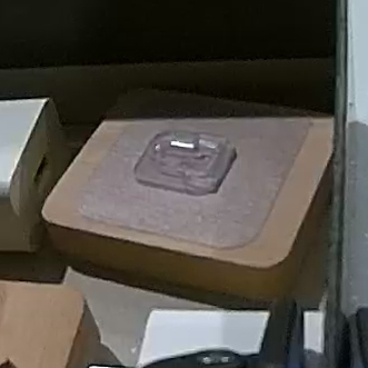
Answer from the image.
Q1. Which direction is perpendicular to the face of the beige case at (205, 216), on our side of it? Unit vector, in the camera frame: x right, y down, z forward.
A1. [-0.17, -0.70, -0.69]

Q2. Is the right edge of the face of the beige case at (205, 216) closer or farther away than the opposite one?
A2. Closer

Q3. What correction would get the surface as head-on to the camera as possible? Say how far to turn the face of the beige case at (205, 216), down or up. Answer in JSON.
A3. {"turn": "down", "degrees": 43}

